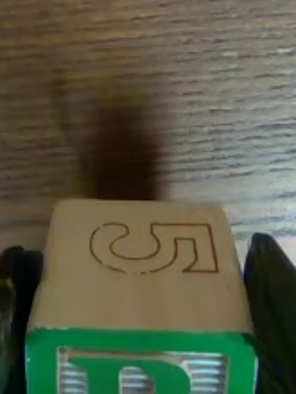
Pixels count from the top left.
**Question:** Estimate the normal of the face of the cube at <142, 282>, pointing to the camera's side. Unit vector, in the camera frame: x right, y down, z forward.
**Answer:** x=0.01, y=-0.79, z=-0.61

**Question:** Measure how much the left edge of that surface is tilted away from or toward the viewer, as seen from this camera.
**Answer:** toward by 1 degree

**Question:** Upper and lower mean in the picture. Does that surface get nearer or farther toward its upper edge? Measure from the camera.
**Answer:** farther

